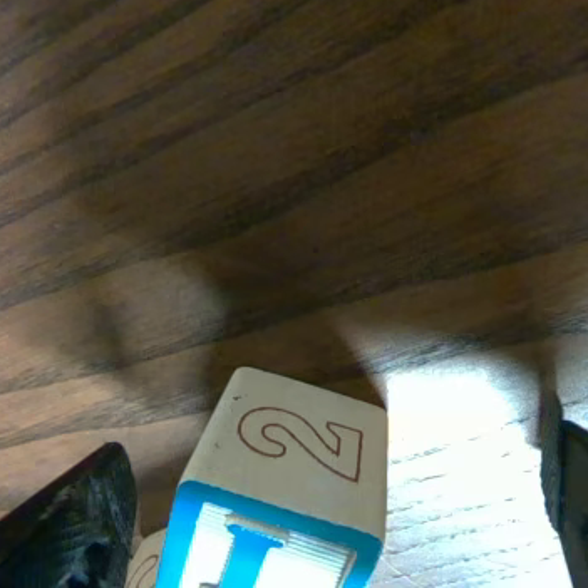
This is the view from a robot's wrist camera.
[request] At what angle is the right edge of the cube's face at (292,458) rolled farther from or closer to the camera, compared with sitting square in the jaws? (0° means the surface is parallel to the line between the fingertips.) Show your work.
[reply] Normal (right, down, forward): (0.25, -0.85, -0.47)
Line between the fingertips: (1.00, 0.01, -0.06)
Result: 16° farther from the camera
